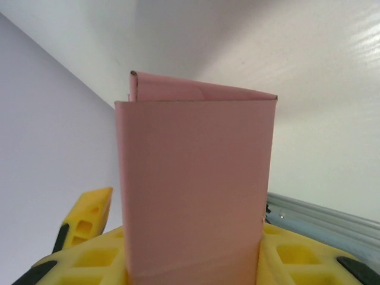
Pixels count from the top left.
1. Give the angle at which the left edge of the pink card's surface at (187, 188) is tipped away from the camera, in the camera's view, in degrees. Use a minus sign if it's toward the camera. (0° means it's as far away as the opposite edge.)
-18
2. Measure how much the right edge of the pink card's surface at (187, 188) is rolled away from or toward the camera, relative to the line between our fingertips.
18° away from the camera
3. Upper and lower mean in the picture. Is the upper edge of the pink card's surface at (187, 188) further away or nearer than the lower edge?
nearer
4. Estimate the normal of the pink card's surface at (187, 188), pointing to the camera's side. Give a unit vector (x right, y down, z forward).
[0.30, 0.16, -0.94]
